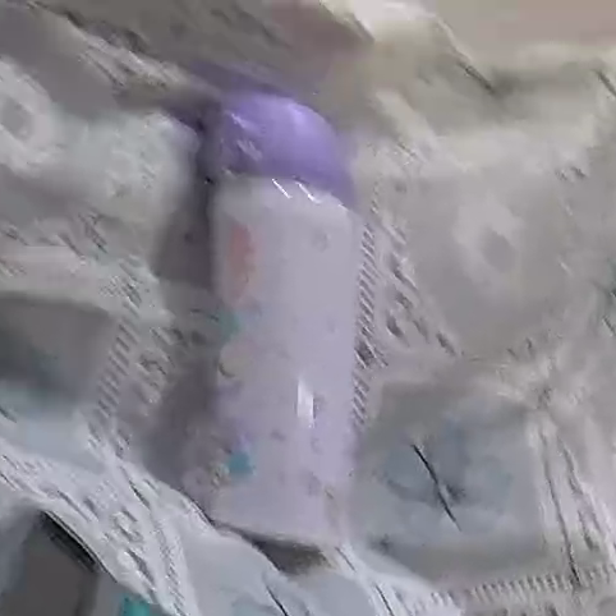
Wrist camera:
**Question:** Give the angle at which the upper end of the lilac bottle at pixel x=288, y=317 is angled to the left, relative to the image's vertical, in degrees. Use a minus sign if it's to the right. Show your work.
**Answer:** Ends: upper x=279, y=94; lower x=272, y=543
Result: -1

